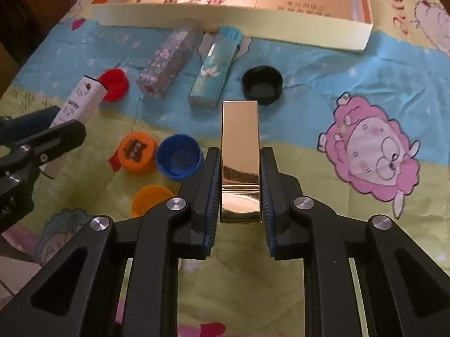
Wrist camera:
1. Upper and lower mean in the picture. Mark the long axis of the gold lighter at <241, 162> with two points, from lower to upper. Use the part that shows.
<242, 222> and <239, 101>
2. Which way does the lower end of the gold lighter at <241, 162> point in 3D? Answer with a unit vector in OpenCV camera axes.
(0.00, 0.94, -0.33)
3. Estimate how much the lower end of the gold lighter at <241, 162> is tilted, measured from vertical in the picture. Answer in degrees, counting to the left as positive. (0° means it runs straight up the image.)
-2
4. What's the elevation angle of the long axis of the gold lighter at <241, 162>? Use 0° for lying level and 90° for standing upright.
0 deg
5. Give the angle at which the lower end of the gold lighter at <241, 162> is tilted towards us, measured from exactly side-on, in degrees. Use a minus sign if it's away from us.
22
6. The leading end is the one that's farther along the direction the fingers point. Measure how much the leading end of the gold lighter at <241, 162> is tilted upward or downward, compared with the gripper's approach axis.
38 deg upward
